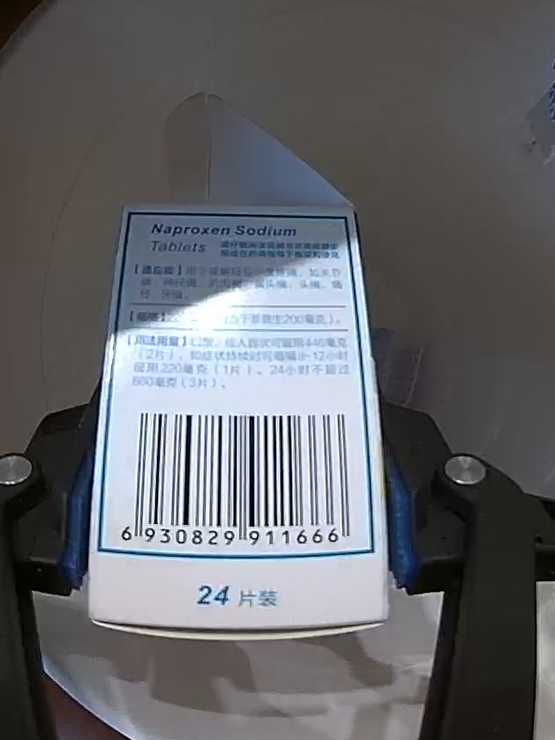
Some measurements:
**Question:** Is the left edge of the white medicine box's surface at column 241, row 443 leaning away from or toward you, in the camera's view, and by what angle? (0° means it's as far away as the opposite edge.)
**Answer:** toward by 2°

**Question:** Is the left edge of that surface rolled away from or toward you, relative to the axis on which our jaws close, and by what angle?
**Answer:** toward by 1°

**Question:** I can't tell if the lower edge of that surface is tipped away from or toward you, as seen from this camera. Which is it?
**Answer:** toward

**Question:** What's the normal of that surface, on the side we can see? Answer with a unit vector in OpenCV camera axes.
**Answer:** x=0.10, y=-0.33, z=-0.94

